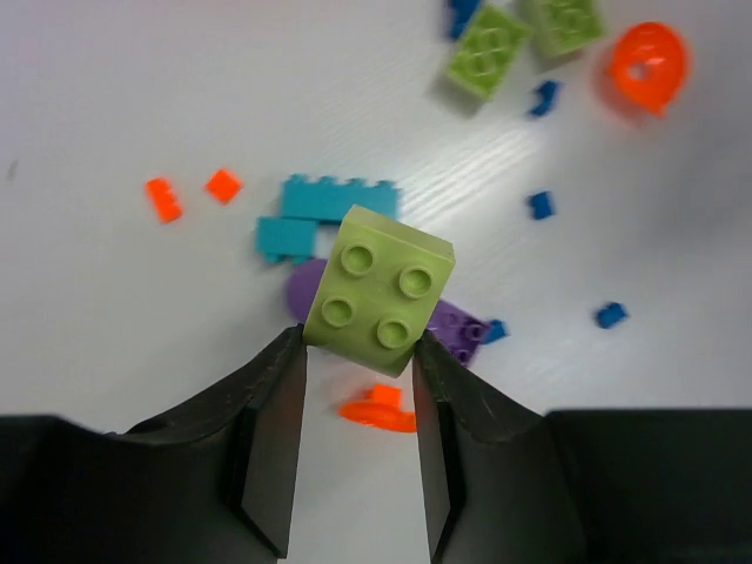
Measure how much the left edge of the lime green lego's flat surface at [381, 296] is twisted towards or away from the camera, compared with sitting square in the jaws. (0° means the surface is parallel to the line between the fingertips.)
away from the camera by 4°
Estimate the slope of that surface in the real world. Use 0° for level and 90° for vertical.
20°
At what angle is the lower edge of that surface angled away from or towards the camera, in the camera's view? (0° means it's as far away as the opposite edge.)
away from the camera by 22°
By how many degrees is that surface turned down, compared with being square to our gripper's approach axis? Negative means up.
-30
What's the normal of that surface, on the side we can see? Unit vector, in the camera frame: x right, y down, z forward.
x=-0.07, y=0.34, z=-0.94
